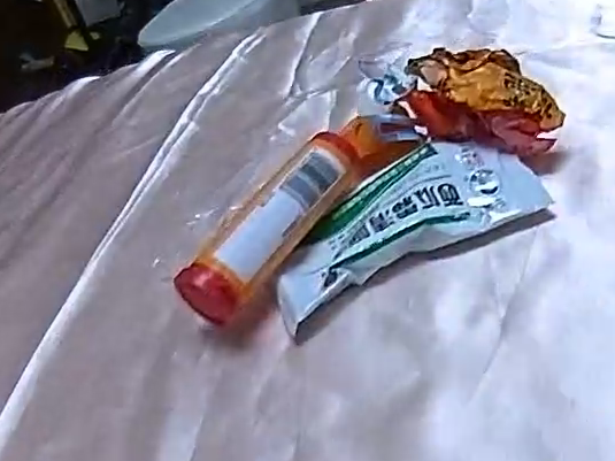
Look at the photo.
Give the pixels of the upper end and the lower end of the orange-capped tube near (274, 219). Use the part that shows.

(357, 131) and (194, 309)

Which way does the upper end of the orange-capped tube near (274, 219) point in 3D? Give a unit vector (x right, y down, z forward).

[0.58, -0.66, 0.47]

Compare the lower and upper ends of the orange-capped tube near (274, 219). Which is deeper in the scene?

The upper end.

